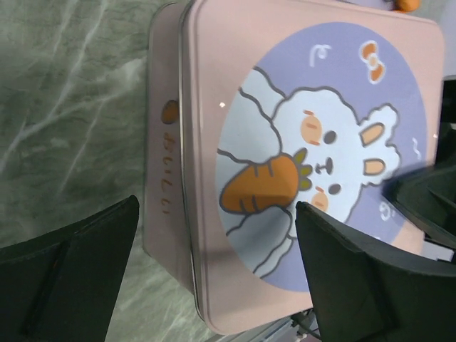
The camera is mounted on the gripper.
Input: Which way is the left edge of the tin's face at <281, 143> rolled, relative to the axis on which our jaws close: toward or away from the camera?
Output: toward
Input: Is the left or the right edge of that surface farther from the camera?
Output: right
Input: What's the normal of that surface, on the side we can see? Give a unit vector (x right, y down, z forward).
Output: [0.41, 0.15, -0.90]
